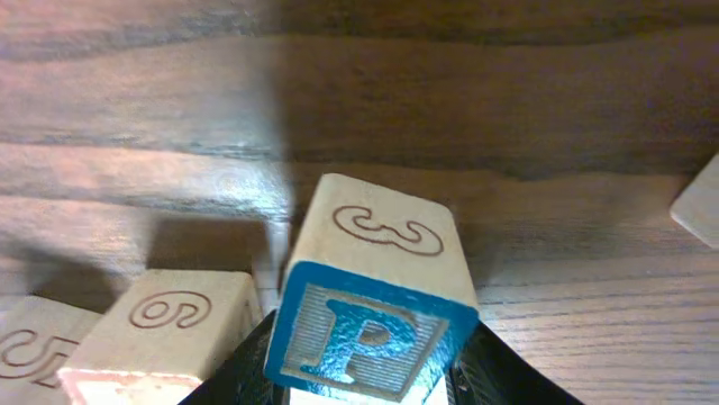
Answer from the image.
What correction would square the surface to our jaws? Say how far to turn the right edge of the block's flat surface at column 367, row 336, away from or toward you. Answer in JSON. {"turn": "away", "degrees": 4}
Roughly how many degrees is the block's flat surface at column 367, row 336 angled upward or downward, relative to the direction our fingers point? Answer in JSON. {"direction": "down", "degrees": 2}
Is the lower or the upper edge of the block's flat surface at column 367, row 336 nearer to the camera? upper
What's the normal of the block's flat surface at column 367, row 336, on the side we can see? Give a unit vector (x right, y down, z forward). (-0.07, 0.44, -0.89)
